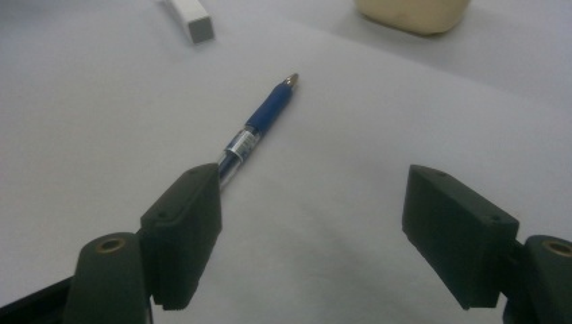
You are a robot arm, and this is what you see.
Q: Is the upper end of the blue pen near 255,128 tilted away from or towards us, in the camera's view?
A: away
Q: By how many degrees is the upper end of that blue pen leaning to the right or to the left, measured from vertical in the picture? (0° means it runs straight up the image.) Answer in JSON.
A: {"direction": "right", "degrees": 37}
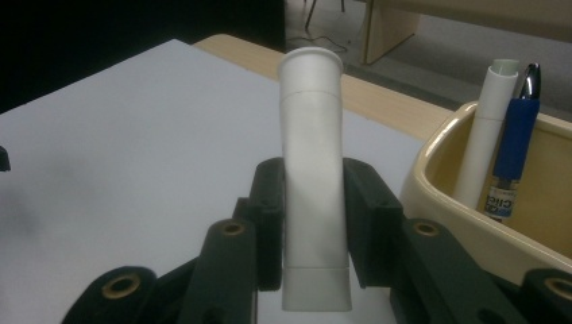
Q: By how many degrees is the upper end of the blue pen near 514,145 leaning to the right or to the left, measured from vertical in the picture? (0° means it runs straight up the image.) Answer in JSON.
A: {"direction": "right", "degrees": 15}
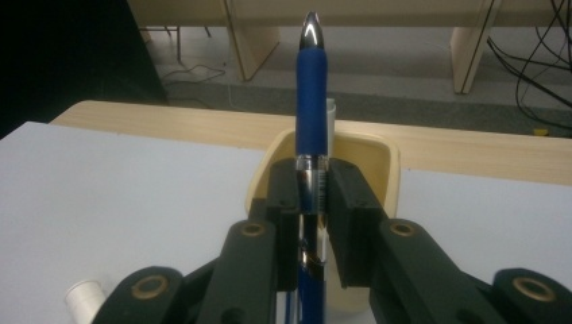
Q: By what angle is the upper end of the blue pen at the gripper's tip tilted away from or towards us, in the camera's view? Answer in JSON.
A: {"direction": "away", "degrees": 6}
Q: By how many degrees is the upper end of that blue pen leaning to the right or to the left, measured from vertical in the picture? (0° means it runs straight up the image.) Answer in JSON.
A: {"direction": "left", "degrees": 1}
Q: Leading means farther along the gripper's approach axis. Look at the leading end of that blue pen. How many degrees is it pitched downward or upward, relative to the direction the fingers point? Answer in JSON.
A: {"direction": "up", "degrees": 67}
